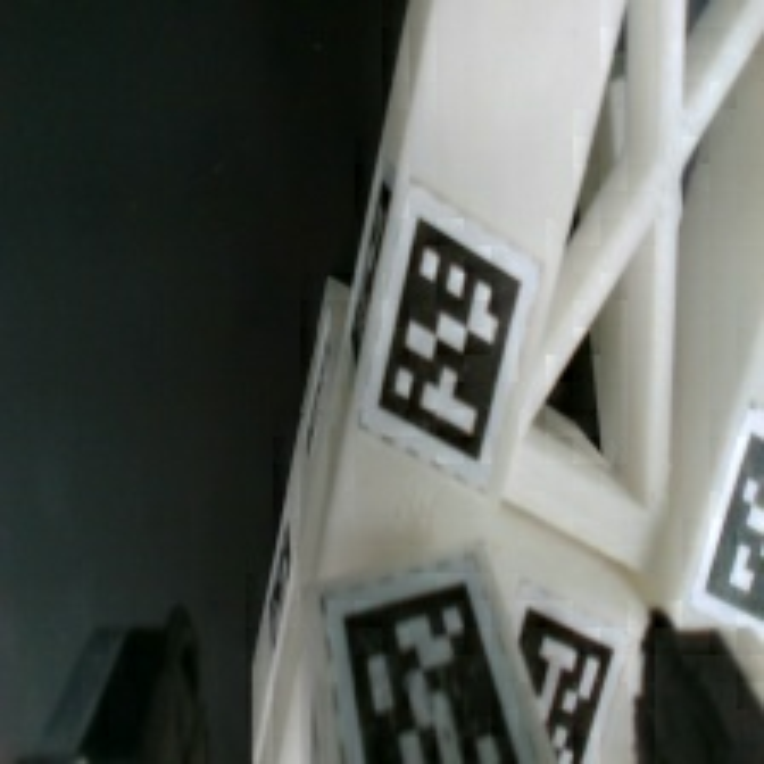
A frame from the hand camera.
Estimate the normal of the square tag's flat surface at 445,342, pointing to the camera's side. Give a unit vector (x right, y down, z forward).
(0.11, 0.30, -0.95)

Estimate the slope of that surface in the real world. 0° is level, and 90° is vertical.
1 degree.

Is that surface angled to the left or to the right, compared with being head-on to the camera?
Right.

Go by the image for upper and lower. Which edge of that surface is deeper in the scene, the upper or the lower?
Lower.

